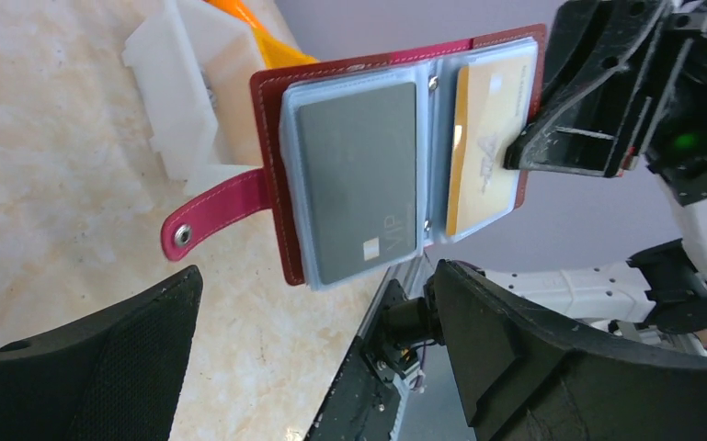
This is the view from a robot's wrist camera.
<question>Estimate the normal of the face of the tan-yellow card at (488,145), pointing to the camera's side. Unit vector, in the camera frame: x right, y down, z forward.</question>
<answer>[0.63, 0.35, -0.70]</answer>
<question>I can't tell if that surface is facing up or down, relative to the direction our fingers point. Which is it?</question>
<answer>Up.</answer>
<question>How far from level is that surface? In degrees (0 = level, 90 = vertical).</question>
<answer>46 deg.</answer>
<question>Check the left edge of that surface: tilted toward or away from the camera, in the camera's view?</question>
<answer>Toward the camera.</answer>
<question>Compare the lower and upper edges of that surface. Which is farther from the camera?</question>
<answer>The lower edge.</answer>
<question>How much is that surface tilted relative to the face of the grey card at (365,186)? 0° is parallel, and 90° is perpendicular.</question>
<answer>11 deg.</answer>
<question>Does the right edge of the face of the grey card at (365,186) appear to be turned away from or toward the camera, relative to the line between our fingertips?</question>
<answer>Away from the camera.</answer>
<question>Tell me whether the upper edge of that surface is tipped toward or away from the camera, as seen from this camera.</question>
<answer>Toward the camera.</answer>
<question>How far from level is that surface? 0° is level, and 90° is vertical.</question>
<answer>54 deg.</answer>
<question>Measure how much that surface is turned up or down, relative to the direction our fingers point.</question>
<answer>25 deg up.</answer>
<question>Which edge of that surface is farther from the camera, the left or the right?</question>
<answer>The right edge.</answer>
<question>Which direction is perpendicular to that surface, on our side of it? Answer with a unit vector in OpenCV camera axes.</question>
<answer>[0.47, 0.38, -0.80]</answer>
